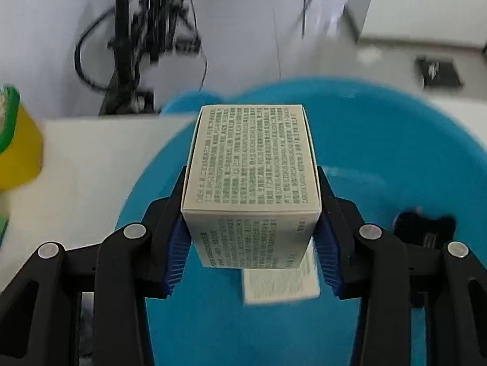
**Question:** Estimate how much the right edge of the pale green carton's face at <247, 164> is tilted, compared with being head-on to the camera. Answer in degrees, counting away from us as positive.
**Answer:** -3

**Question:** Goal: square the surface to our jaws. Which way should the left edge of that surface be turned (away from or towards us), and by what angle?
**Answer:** Turn it 3° towards us

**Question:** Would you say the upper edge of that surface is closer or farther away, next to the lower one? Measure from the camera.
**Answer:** Farther away

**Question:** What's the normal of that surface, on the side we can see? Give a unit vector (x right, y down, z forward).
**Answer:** (-0.06, -0.54, -0.84)

